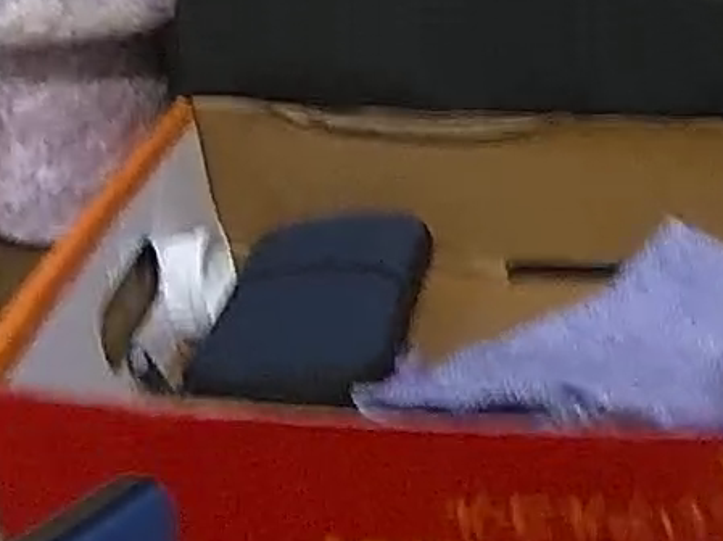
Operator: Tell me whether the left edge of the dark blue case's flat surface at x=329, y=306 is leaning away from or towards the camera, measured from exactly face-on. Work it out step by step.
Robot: Normal (right, down, forward): [-0.07, -0.90, -0.42]
Result: away from the camera
